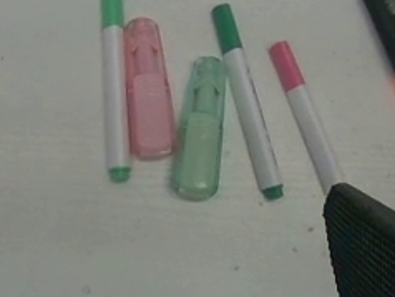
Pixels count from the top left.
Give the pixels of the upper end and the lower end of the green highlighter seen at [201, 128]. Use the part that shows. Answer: [208, 56] and [194, 200]
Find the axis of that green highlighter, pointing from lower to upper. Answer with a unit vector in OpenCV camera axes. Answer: x=0.09, y=-0.96, z=0.27
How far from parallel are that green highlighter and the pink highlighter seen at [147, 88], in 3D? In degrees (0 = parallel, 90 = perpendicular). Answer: 12 degrees
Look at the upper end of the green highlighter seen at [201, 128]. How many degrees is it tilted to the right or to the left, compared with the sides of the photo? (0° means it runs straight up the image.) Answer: to the right by 6 degrees
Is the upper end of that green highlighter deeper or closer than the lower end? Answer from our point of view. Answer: deeper
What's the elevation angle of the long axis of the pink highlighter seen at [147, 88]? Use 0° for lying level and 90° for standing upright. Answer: 4 degrees
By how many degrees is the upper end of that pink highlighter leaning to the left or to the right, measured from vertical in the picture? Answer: to the left by 5 degrees
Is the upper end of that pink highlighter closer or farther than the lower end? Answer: farther
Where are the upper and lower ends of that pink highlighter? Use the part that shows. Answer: [141, 17] and [154, 158]
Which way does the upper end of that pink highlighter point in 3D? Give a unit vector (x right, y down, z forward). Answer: x=-0.11, y=-0.97, z=0.23
